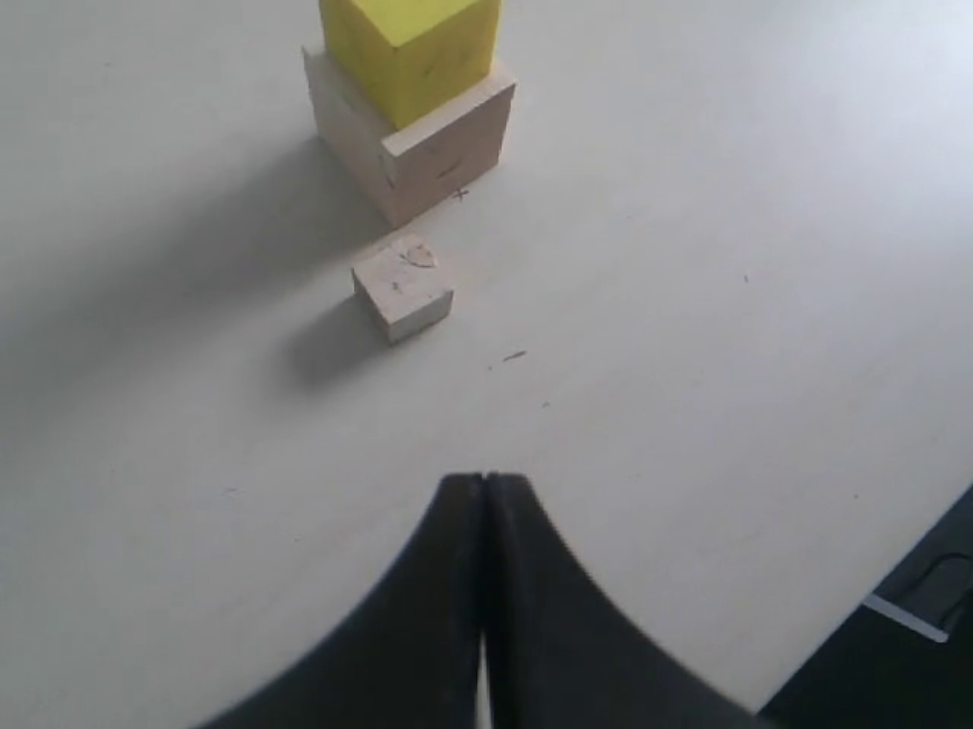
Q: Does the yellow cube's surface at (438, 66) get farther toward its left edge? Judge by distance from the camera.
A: no
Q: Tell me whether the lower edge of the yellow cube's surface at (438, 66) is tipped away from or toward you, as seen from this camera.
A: away
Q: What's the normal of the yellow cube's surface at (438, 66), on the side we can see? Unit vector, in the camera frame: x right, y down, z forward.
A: (0.62, 0.77, -0.17)
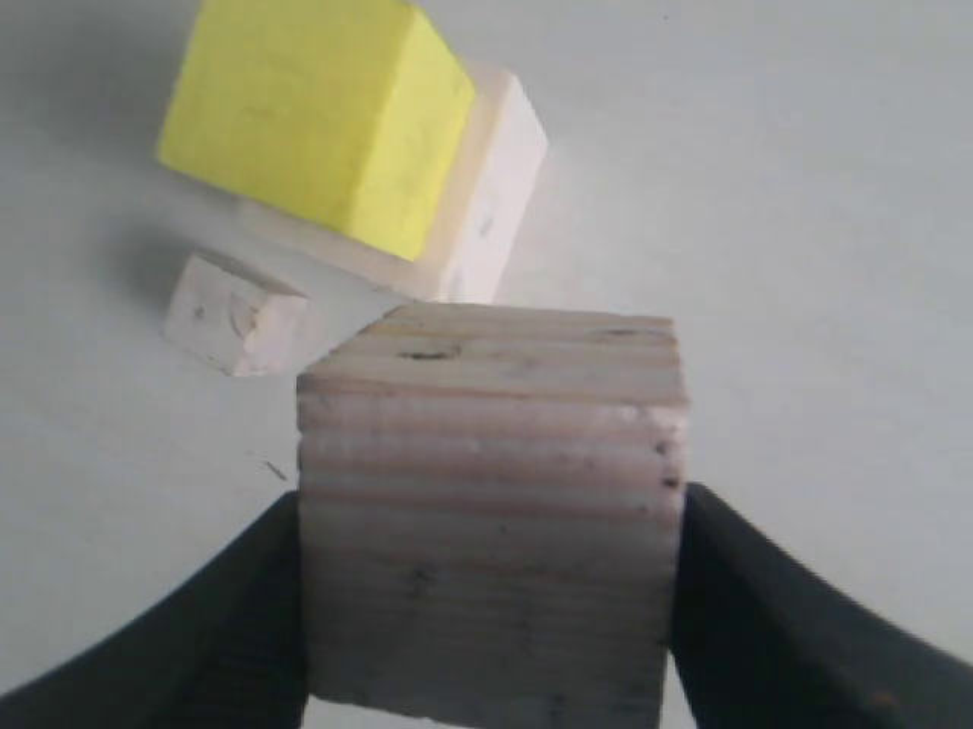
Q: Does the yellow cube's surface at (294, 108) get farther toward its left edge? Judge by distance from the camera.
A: yes
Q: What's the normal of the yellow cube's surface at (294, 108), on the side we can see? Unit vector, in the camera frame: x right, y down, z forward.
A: (-0.22, 0.06, -0.97)
